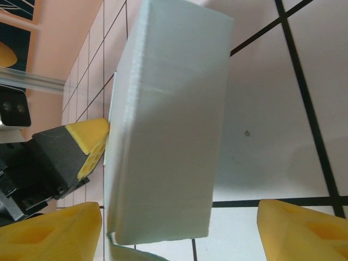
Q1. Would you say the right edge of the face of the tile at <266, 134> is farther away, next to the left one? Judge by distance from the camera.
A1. no

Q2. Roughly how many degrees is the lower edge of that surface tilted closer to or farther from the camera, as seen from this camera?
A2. 6 degrees closer

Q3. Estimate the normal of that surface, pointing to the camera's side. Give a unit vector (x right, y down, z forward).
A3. [-0.80, -0.10, -0.59]

